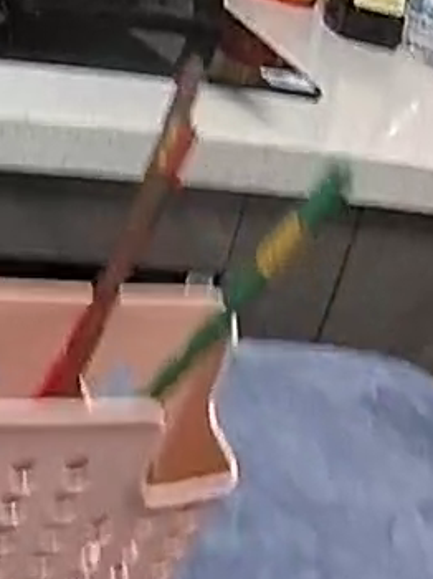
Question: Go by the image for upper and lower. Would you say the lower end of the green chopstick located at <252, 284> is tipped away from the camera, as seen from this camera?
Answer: yes

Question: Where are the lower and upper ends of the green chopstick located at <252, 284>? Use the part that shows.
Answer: <149, 398> and <348, 165>

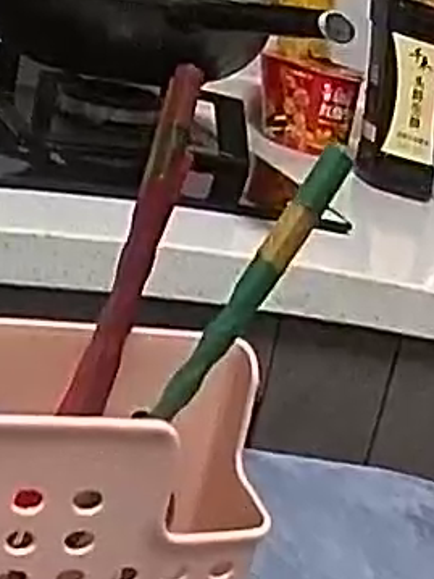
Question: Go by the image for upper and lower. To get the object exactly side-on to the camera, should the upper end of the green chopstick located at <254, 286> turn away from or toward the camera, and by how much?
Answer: turn it away from the camera by 8 deg

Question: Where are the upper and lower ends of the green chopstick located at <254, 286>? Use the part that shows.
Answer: <344, 147> and <156, 422>

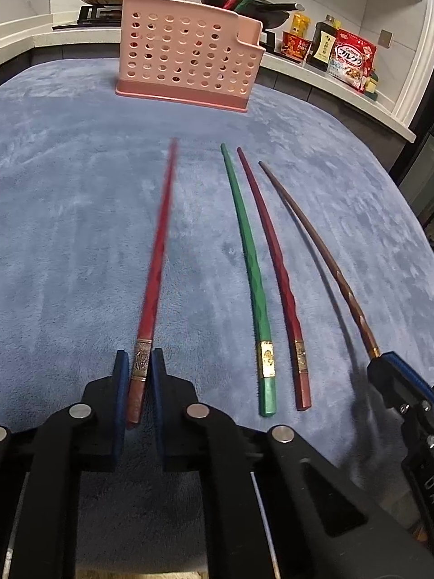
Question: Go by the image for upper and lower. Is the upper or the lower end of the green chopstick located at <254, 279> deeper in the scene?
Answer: the upper end

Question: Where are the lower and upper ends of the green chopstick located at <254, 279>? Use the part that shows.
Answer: <268, 417> and <221, 144>

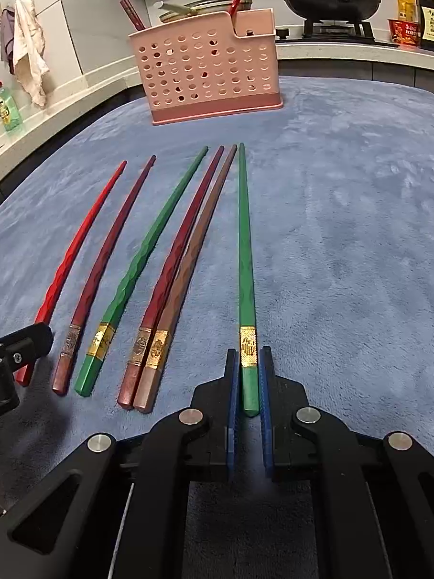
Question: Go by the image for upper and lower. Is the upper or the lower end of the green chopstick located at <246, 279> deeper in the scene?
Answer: the upper end

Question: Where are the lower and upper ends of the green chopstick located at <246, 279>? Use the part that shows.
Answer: <250, 416> and <242, 143>

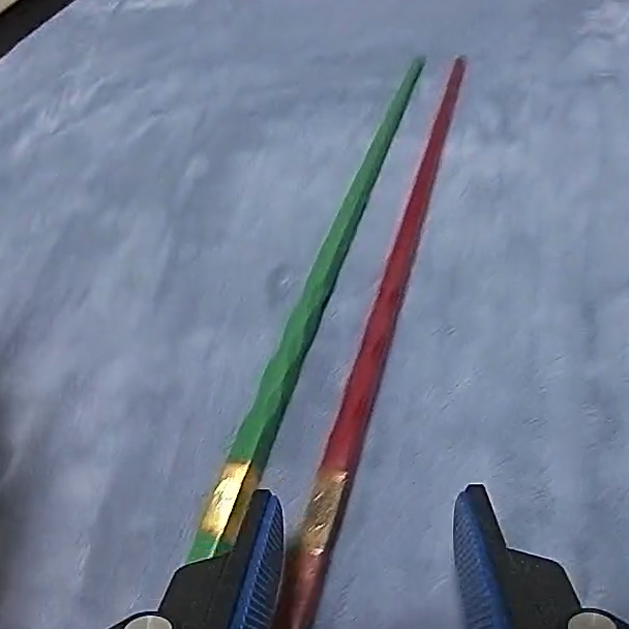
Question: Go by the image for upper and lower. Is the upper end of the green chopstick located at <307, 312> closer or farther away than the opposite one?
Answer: farther away

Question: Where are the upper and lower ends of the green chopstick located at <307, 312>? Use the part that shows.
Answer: <420, 59> and <203, 568>

